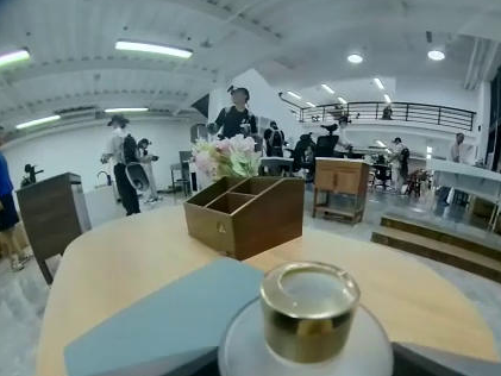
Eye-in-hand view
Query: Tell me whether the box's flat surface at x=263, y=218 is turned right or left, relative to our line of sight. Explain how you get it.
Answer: Normal (right, down, forward): x=0.61, y=0.01, z=-0.79
Result: Right.
